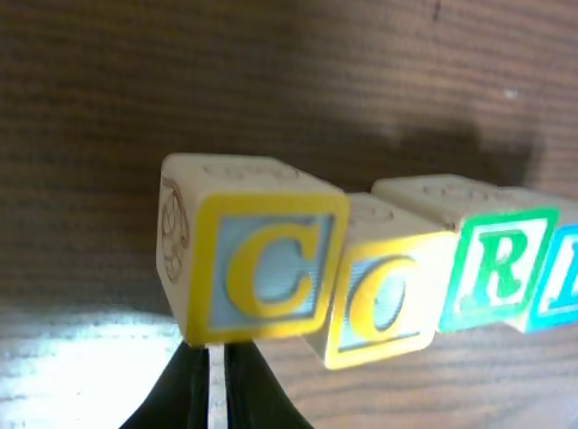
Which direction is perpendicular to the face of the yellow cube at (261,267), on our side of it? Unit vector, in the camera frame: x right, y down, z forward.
[0.43, 0.27, -0.86]
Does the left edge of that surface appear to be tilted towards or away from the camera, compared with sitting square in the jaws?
towards
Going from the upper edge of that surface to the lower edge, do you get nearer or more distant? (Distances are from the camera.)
more distant
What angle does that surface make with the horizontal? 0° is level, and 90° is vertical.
4 degrees
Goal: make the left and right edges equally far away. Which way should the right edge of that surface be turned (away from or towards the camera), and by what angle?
turn it towards the camera by 24 degrees
